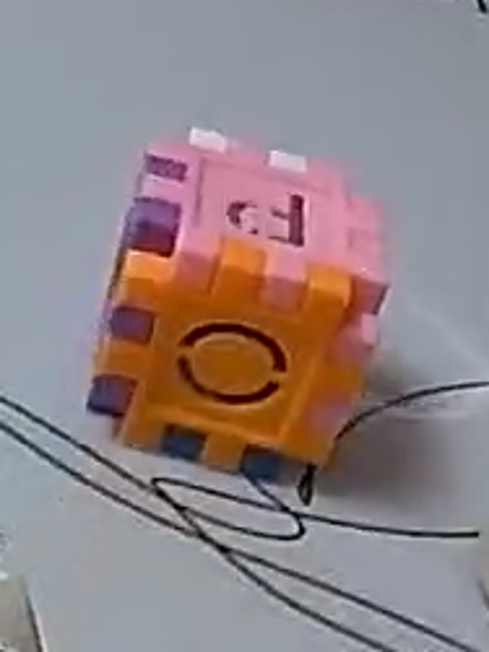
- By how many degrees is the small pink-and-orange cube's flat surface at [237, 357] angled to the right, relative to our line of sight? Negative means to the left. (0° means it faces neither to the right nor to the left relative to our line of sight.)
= -3
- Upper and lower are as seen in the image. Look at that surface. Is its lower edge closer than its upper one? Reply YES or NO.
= NO
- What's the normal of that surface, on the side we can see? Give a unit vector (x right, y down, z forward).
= [-0.04, 0.56, -0.83]
